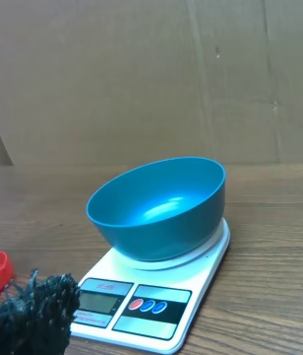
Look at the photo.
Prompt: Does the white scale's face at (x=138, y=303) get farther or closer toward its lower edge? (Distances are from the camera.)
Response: Closer.

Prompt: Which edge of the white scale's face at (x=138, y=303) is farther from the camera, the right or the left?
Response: The left edge.

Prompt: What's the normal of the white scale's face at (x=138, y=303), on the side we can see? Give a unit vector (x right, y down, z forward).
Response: (-0.30, -0.84, -0.45)

